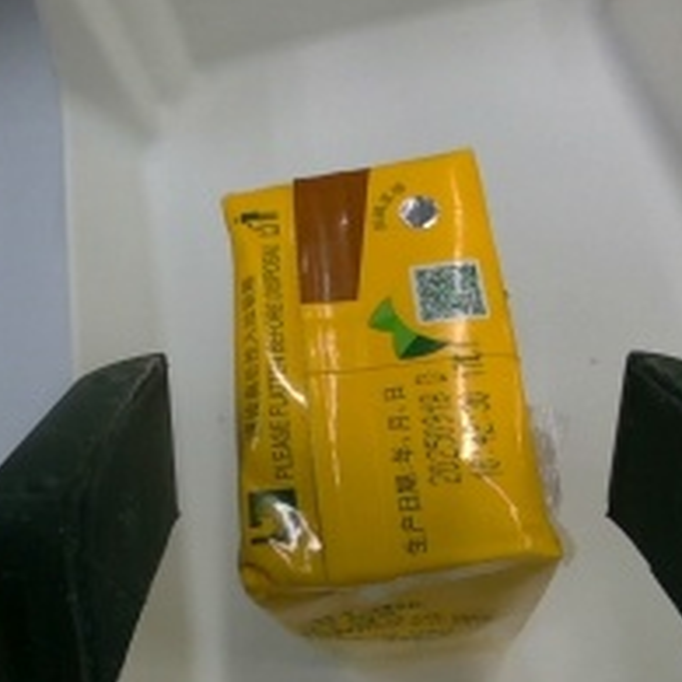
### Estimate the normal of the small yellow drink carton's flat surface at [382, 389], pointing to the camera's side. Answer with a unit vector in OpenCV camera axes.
x=-0.15, y=-0.43, z=-0.89

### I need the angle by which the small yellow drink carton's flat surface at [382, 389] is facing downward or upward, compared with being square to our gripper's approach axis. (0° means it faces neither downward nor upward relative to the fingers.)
40° up

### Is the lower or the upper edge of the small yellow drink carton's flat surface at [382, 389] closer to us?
lower

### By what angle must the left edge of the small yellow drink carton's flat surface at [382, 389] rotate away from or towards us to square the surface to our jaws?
turn it 8° towards us

